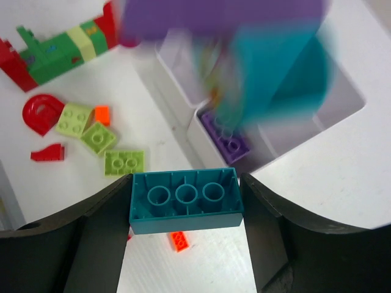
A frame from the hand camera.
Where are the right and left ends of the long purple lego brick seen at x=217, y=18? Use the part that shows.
x=324, y=11 and x=117, y=25
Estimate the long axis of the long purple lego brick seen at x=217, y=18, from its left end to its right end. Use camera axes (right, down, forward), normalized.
x=0.96, y=-0.18, z=0.22
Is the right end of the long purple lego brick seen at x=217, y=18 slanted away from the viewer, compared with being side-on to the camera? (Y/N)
Y
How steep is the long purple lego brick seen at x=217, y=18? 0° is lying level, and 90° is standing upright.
2°
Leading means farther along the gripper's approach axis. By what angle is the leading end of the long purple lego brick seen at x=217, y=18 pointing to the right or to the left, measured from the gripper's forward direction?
74° right
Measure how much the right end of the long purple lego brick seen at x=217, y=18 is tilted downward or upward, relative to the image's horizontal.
4° up
